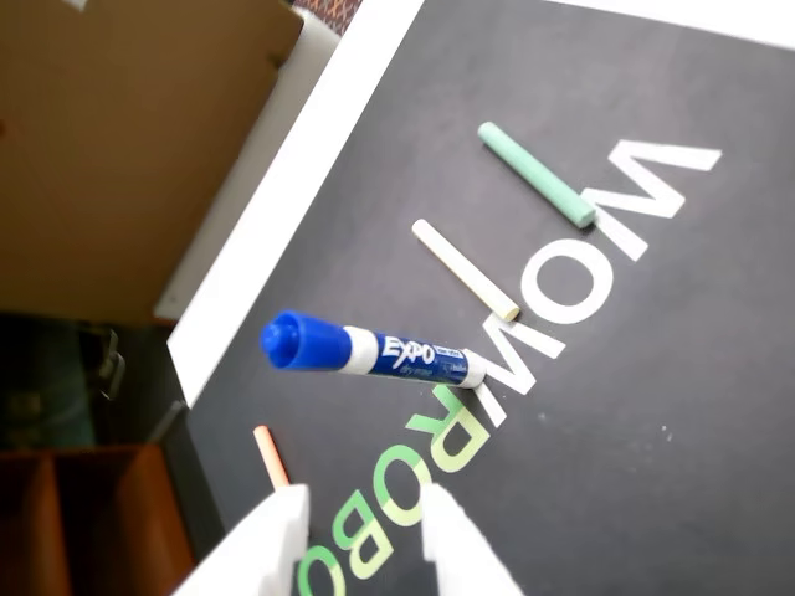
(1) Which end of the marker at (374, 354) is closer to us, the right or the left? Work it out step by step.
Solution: Ends: right (485, 371); left (260, 336)
Axis, left to right (right, down, forward): x=0.64, y=0.20, z=0.74
Result: the left end
